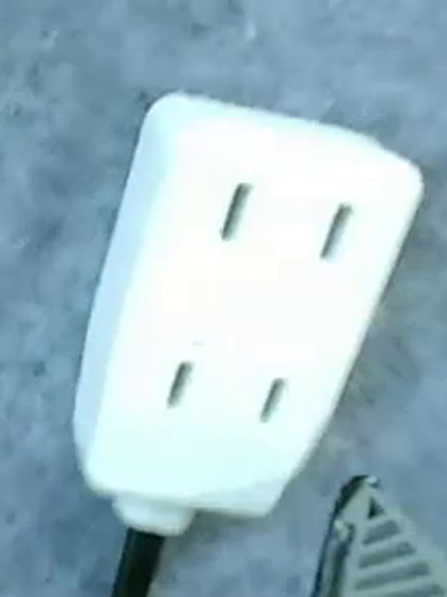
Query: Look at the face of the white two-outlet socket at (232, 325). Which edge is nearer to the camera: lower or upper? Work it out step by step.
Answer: Normal (right, down, forward): x=0.22, y=0.34, z=-0.91
Result: upper
